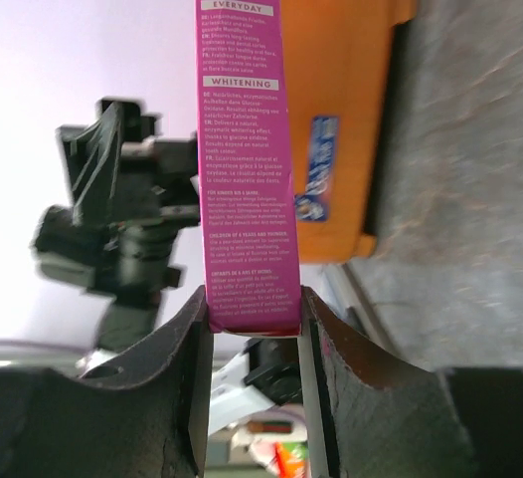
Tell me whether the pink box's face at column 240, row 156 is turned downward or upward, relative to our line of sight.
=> up
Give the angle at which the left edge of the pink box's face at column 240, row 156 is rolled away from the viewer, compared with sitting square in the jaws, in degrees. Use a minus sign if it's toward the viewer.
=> -9
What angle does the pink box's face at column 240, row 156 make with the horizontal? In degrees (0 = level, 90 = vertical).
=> 85 degrees
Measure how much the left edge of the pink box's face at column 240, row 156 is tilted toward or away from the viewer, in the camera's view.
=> toward by 7 degrees
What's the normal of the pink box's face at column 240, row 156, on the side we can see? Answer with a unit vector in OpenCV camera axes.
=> (0.16, -0.15, -0.98)
